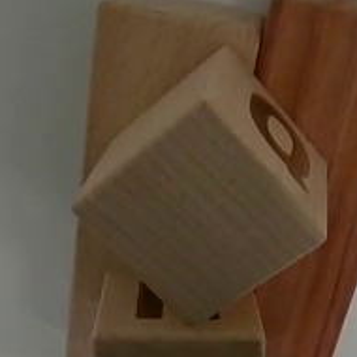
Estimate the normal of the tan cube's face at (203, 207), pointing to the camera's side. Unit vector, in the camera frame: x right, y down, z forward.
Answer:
(-0.14, 0.47, -0.87)
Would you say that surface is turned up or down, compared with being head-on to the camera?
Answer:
down
